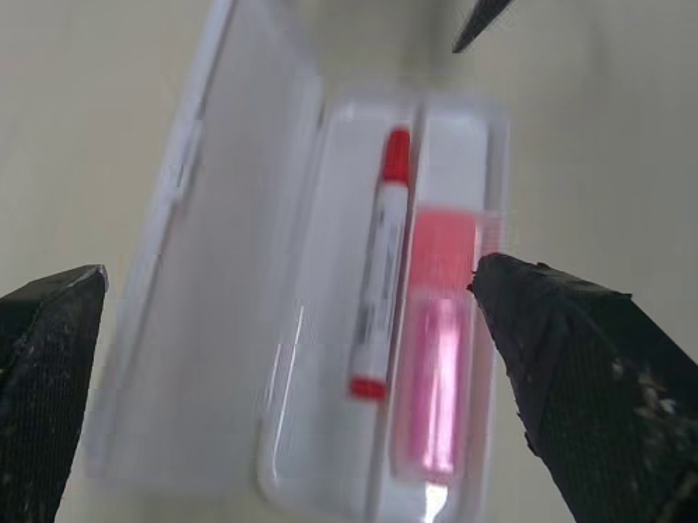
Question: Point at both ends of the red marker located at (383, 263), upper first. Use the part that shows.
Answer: (401, 128) and (363, 399)

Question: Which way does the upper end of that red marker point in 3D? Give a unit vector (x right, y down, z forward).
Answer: [0.16, -0.93, 0.33]

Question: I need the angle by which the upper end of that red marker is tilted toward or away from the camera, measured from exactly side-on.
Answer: 21 degrees away.

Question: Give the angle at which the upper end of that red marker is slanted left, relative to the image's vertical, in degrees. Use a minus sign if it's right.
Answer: -8

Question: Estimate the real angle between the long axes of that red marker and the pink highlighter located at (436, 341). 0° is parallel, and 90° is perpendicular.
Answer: 4 degrees.

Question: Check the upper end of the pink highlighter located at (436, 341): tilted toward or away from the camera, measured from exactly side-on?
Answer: Away.

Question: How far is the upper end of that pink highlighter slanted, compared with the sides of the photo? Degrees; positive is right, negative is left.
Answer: 3

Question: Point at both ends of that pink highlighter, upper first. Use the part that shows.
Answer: (442, 211) and (429, 481)

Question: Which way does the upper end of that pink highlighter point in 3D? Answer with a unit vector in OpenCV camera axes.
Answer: [0.10, -0.95, 0.31]

